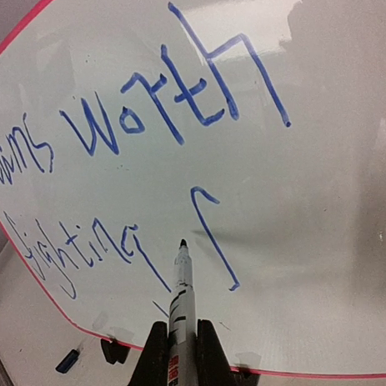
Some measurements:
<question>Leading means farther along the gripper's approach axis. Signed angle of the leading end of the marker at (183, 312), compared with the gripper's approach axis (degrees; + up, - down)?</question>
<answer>-10</answer>
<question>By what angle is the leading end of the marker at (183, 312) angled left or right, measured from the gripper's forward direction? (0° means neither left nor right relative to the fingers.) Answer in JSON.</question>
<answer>{"direction": "right", "degrees": 1}</answer>
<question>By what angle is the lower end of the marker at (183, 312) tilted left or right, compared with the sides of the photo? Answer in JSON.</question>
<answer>{"direction": "left", "degrees": 1}</answer>
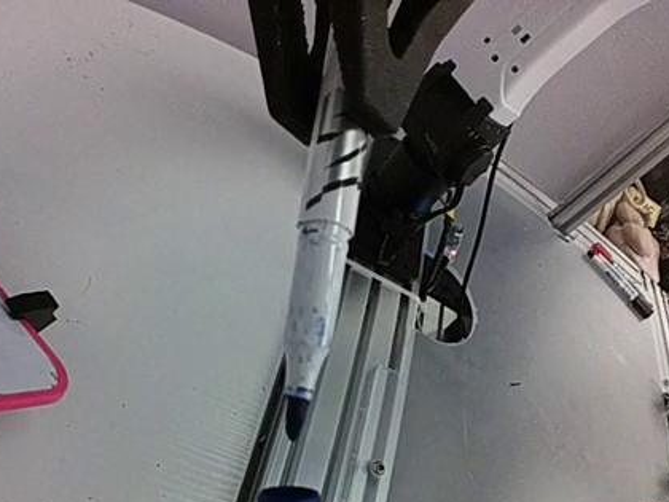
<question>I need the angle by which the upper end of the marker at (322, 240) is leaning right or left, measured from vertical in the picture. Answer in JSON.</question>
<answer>{"direction": "right", "degrees": 7}</answer>
